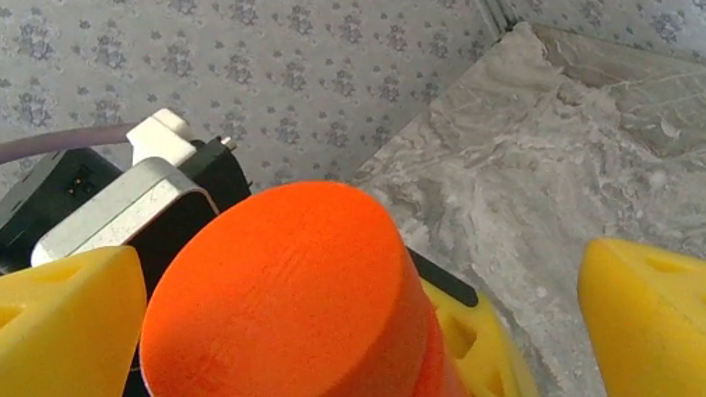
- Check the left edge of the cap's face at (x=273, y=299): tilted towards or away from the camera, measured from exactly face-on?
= Away
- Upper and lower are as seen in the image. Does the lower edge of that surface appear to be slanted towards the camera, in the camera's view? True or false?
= True
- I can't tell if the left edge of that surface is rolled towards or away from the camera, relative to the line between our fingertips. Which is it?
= Away
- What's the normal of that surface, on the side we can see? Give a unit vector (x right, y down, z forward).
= x=-0.26, y=-0.65, z=-0.71
